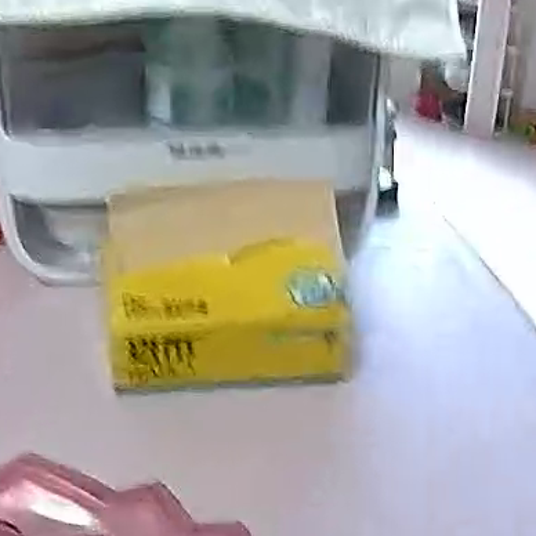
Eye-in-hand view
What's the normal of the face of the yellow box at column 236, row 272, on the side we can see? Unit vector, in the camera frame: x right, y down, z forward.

(0.07, -0.51, -0.86)

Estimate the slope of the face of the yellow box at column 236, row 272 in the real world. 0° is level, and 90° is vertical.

30 degrees

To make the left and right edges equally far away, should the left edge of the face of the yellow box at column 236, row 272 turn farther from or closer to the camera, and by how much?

Turn it 2 degrees farther from the camera

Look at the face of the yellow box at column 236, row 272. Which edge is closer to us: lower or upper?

The lower edge

